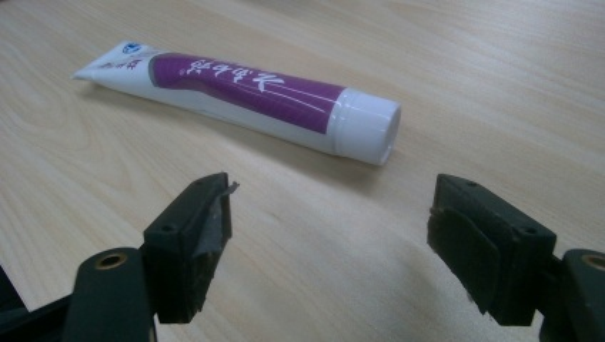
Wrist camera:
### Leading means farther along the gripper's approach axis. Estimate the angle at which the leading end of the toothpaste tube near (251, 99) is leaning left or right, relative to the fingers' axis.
62 degrees left

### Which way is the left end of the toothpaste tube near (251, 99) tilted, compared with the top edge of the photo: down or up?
Up

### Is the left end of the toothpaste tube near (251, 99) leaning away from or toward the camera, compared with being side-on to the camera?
Away

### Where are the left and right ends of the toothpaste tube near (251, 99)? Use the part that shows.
(76, 52) and (394, 139)

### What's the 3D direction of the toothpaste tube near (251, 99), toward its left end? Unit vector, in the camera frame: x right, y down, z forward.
(-0.87, -0.31, 0.38)

